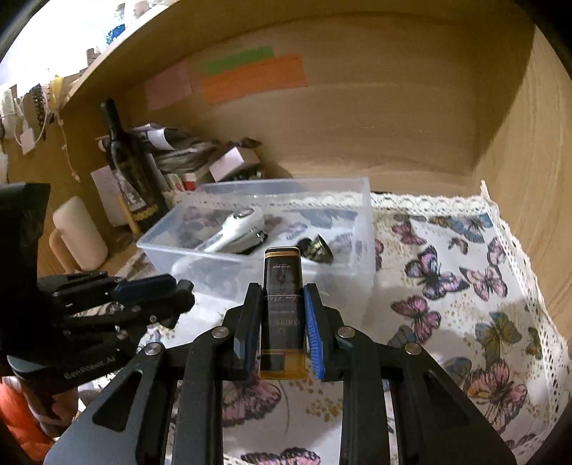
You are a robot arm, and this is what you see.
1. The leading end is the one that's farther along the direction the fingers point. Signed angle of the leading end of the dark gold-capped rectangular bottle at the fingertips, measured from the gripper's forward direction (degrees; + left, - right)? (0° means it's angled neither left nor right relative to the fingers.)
-1
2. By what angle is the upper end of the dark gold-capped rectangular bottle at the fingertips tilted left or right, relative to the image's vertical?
right by 1°
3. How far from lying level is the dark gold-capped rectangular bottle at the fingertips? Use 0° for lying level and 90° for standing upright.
13°
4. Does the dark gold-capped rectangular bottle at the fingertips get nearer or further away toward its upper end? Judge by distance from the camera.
further away
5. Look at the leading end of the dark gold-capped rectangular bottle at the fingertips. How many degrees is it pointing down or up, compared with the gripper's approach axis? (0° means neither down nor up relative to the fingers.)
up by 36°
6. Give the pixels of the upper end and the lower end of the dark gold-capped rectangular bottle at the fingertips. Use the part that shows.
[283, 246] and [282, 379]
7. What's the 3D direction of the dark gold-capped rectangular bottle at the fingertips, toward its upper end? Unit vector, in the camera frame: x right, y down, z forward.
x=0.00, y=-0.76, z=0.65
